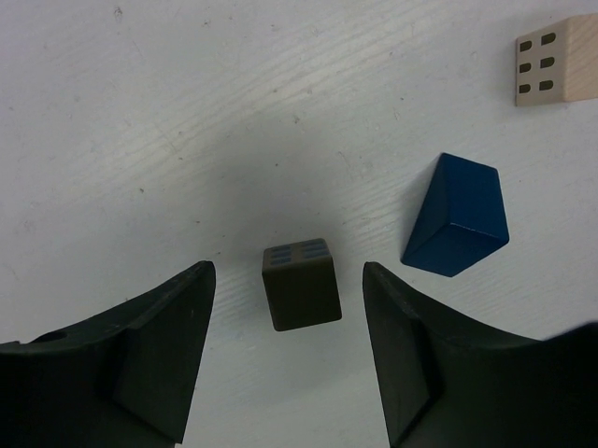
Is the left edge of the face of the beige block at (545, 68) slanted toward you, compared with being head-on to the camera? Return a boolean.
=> false
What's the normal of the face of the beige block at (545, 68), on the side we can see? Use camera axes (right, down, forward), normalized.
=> (-0.99, 0.16, -0.04)
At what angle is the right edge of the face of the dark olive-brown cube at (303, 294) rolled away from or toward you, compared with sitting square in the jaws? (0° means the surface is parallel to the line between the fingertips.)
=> away by 2 deg
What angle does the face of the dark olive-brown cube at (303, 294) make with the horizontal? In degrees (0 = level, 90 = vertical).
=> 3 deg
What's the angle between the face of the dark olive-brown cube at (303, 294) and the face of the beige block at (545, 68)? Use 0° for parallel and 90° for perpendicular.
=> 87 deg
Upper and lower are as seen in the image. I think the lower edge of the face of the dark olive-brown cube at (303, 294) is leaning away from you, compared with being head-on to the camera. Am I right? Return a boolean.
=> true
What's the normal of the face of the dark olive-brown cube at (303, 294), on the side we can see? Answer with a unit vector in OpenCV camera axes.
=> (0.03, 0.28, -0.96)
